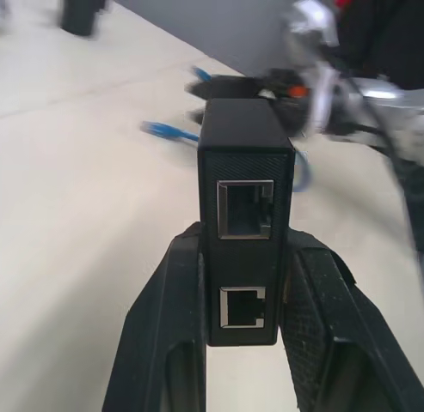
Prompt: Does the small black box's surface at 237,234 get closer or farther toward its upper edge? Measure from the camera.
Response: closer

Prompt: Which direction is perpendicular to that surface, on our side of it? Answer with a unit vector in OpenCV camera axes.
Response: x=-0.02, y=0.32, z=-0.95

